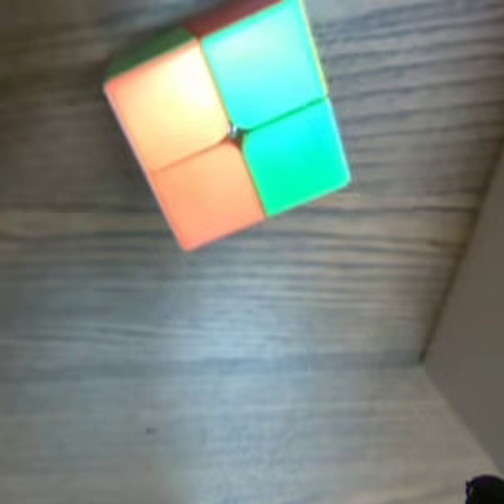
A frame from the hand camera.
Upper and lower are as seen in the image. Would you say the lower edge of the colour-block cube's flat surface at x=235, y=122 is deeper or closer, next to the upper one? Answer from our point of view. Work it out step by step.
Normal (right, down, forward): [0.15, 0.42, -0.90]
Result: deeper
